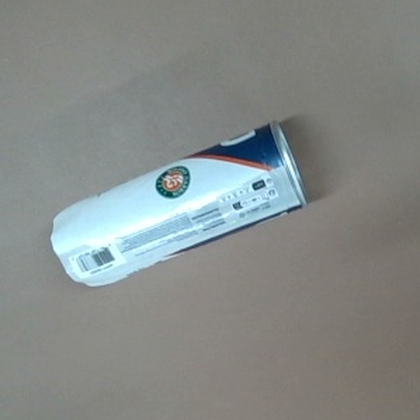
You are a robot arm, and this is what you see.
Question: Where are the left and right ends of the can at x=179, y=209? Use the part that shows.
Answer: x=59, y=261 and x=294, y=160

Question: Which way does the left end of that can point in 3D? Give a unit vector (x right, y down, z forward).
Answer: (-0.90, 0.39, 0.20)

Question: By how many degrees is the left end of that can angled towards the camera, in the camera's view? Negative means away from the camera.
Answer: -15

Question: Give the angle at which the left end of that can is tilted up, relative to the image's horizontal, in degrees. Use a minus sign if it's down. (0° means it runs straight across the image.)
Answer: -23

